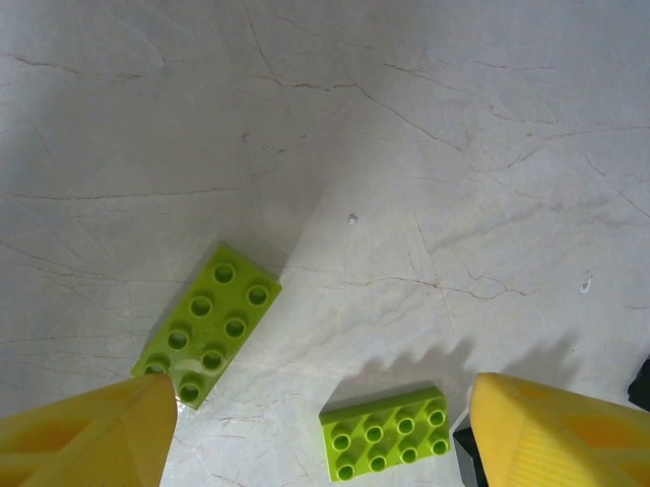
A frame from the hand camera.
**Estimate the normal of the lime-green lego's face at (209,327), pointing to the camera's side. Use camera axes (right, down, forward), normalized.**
x=0.17, y=0.09, z=-0.98

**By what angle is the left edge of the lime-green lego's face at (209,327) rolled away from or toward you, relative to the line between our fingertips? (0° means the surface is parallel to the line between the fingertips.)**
9° toward me

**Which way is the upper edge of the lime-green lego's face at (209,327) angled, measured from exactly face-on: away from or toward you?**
toward me

